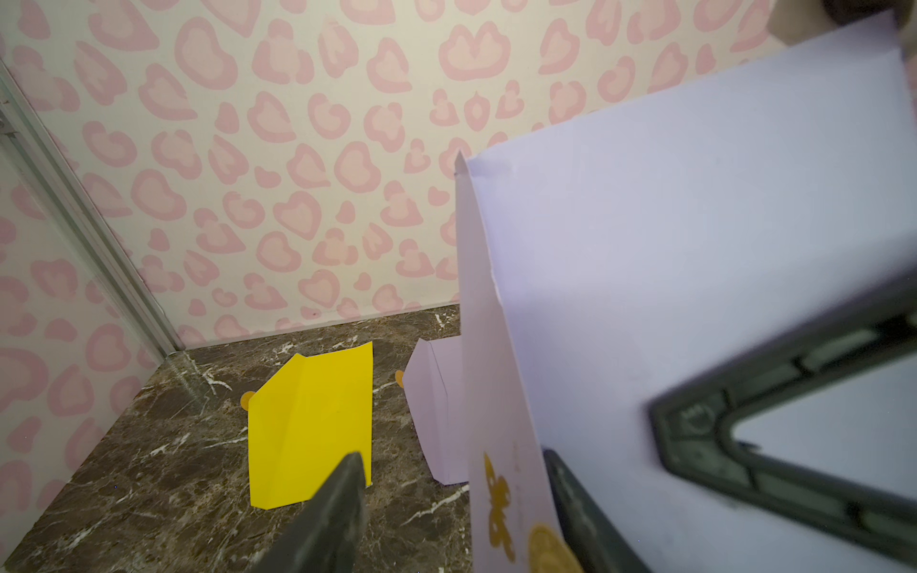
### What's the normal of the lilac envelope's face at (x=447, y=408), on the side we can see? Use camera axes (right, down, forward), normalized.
x=-0.04, y=-0.84, z=-0.54

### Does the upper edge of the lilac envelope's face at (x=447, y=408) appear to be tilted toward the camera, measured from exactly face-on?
nope

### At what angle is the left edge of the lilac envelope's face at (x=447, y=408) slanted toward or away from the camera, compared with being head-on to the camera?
away from the camera by 4 deg

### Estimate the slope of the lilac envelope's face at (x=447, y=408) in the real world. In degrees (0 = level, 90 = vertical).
2 deg

